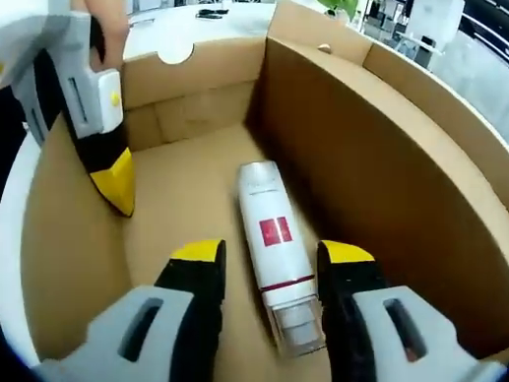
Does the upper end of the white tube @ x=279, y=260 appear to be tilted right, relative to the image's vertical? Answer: Nope
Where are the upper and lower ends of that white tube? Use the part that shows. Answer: x=253, y=162 and x=308, y=353
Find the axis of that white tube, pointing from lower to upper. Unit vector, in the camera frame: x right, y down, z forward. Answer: [-0.22, -0.88, 0.42]
